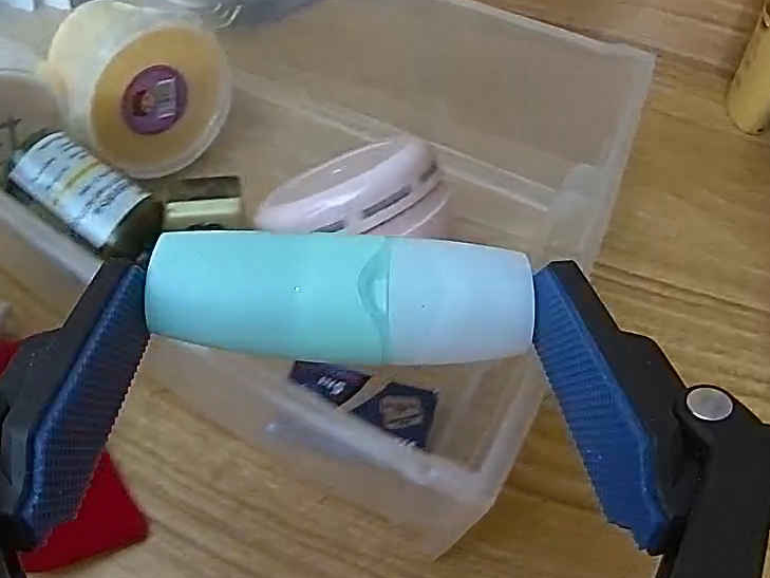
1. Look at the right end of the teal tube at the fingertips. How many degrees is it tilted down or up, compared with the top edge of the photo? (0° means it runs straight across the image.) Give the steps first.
Ends: right (538,313); left (145,277)
Result: Down by 5 degrees
